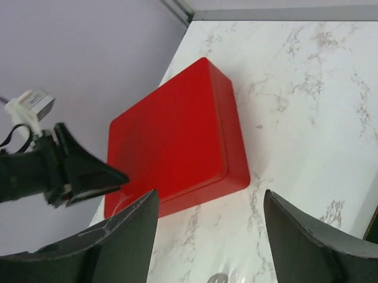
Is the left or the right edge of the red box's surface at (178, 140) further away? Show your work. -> Normal (right, down, forward): (-0.67, -0.34, -0.66)
Result: left
